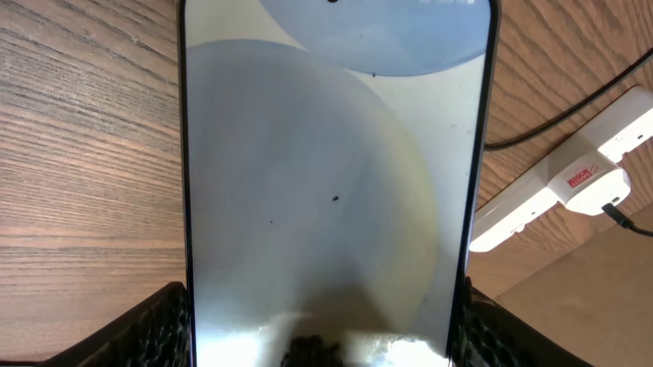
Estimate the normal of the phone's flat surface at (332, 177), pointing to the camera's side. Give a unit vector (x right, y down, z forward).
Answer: x=-0.09, y=0.26, z=-0.96
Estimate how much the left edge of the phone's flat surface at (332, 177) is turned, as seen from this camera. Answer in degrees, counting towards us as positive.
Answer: -4
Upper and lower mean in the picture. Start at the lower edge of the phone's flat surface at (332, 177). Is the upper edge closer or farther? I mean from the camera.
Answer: Closer
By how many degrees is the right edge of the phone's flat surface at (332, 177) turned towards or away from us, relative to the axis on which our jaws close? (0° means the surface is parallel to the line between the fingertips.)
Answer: 5 degrees towards
